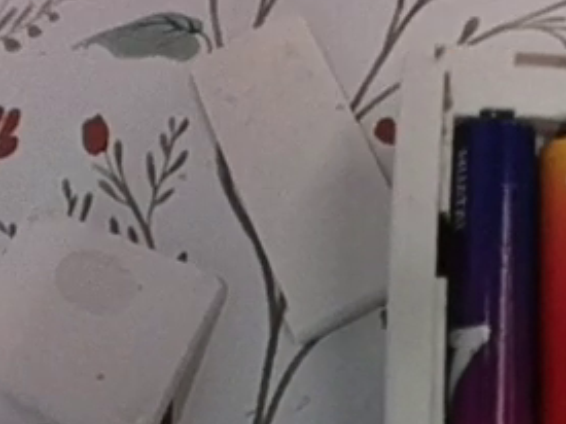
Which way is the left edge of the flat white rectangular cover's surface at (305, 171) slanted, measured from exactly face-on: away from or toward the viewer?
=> Away
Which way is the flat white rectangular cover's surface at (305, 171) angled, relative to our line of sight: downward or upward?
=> Up
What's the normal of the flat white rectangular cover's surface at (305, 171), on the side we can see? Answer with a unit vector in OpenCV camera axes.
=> (-0.29, -0.34, -0.89)
